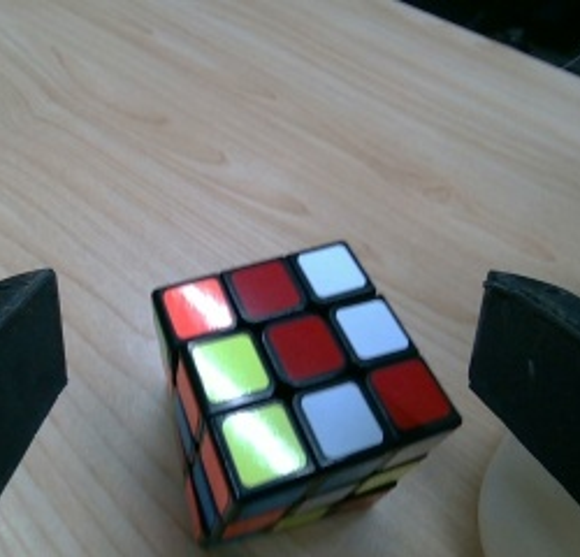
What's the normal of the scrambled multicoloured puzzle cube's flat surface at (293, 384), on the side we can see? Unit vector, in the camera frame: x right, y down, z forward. x=0.18, y=-0.61, z=-0.77
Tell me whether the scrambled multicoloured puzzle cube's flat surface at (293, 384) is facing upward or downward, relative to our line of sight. Up
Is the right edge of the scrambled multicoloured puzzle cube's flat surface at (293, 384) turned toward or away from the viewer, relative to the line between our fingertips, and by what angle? Away by 4°
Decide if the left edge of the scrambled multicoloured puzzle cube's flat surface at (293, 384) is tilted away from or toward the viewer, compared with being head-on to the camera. Toward
